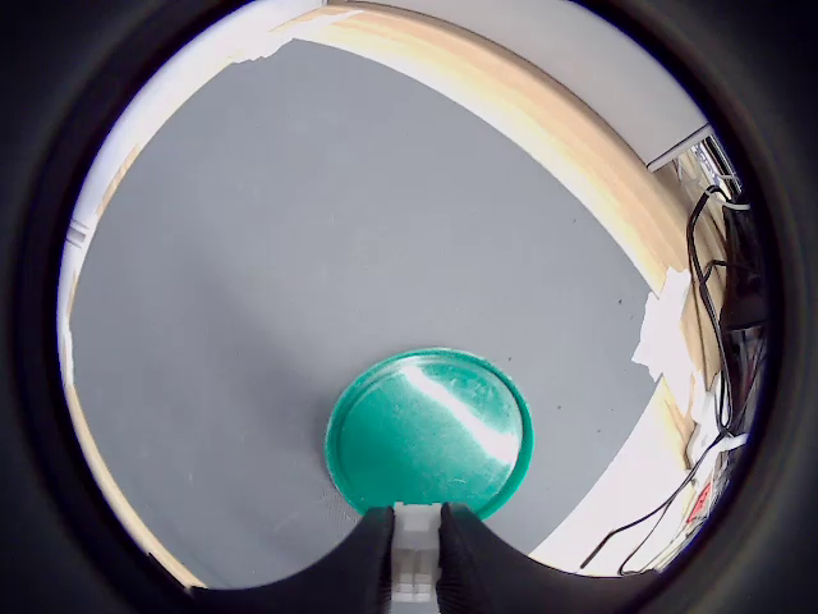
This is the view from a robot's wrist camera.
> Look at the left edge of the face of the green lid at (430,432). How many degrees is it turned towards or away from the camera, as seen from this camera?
Towards by 8°.
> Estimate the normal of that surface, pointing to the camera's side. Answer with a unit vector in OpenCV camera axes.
[0.07, -0.14, -0.99]
